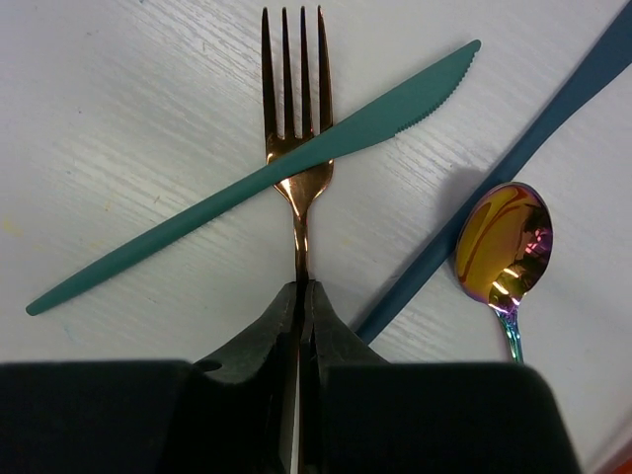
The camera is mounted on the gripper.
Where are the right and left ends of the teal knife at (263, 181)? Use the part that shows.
(488, 62) and (25, 309)

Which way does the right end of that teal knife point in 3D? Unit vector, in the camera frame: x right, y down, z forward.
[0.89, -0.45, -0.13]

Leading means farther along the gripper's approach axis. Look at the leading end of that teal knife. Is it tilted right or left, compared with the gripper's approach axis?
right

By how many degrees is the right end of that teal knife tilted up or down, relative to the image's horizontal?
up by 28°

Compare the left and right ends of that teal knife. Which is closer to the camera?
right

